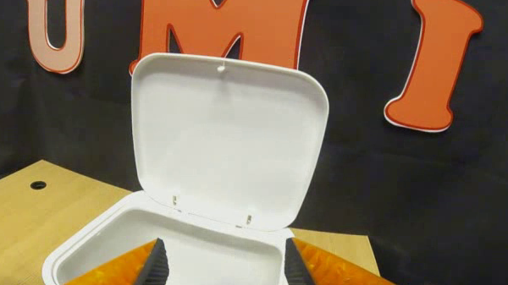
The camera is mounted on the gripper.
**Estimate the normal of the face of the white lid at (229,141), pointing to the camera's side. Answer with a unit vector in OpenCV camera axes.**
[-0.19, 0.43, -0.88]

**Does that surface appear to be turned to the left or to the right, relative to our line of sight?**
left

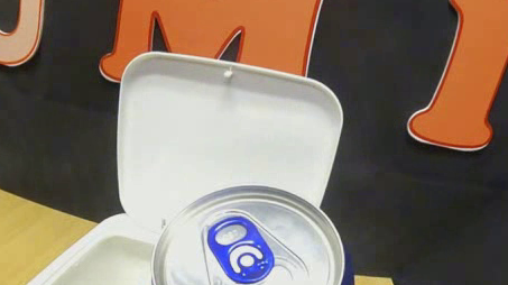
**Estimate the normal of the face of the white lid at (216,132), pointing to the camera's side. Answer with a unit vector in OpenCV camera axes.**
[-0.15, 0.37, -0.92]

